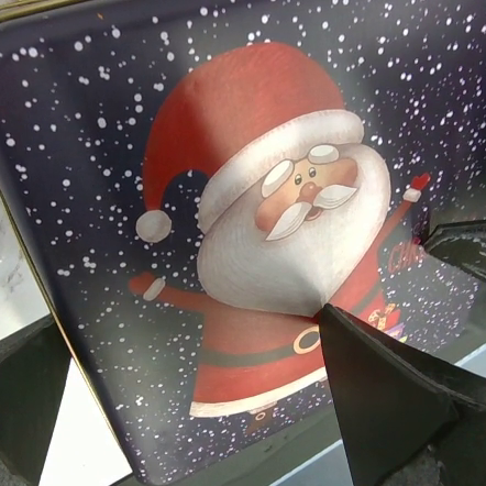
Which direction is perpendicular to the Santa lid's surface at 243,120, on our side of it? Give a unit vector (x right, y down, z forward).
(0.48, 0.50, -0.72)
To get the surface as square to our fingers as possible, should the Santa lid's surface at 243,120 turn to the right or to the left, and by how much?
Turn it to the left by 25 degrees.
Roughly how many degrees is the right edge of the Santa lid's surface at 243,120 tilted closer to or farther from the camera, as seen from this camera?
Farther from the camera by 30 degrees.
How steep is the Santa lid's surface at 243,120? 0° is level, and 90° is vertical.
2 degrees.
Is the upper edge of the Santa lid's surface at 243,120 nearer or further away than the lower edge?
Nearer.
